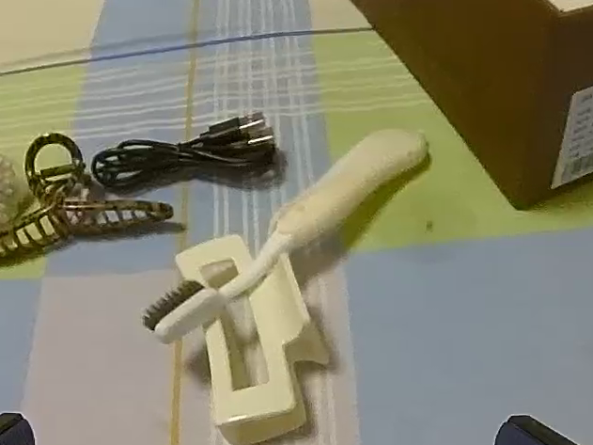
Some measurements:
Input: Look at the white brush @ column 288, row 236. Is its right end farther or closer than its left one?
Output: farther
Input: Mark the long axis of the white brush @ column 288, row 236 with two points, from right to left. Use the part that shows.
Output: column 415, row 126 and column 160, row 346
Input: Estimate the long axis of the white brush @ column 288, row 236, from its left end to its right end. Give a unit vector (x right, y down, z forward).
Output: (0.62, -0.53, 0.57)
